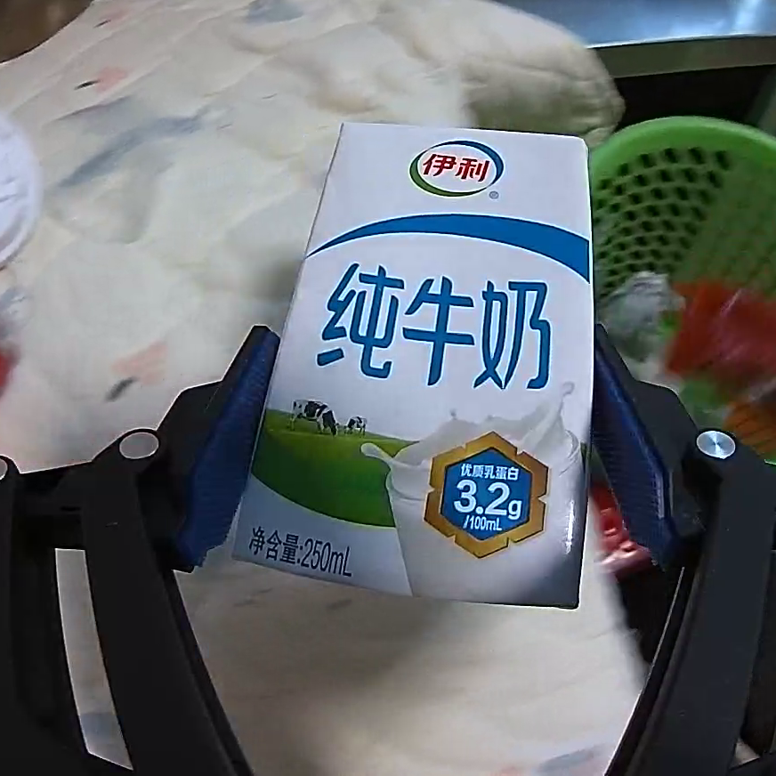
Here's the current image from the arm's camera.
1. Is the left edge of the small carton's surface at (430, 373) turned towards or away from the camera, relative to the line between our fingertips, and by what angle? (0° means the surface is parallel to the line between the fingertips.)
4 degrees away
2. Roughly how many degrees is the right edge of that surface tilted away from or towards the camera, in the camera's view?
4 degrees towards
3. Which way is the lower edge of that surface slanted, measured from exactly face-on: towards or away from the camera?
Towards
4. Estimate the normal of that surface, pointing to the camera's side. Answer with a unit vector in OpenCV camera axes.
x=-0.13, y=-0.26, z=-0.96
